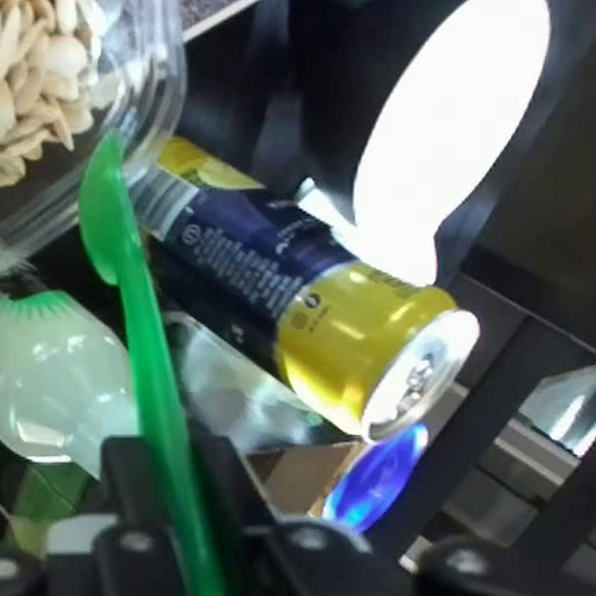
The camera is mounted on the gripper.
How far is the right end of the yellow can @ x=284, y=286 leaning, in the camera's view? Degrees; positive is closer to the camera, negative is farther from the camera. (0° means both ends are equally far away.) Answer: 28
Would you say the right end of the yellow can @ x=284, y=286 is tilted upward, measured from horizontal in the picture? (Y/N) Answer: N
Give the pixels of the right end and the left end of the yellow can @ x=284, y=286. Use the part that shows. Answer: x=432, y=403 and x=144, y=176
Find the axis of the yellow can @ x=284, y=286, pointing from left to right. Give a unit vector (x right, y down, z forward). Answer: [0.69, 0.58, -0.43]
